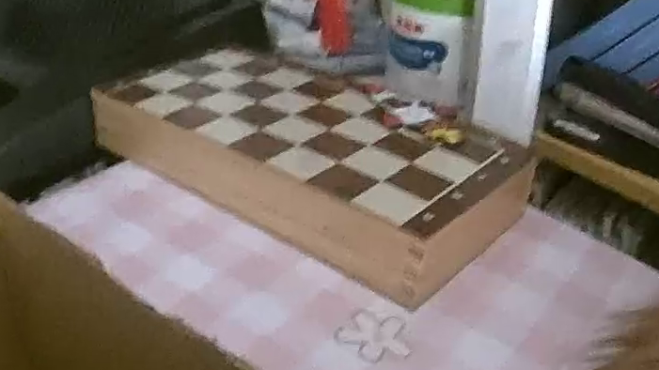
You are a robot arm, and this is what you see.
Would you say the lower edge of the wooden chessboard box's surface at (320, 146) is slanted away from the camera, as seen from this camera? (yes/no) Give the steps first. Normal (right, down, forward): x=0.05, y=-0.86, z=-0.51
Result: No.
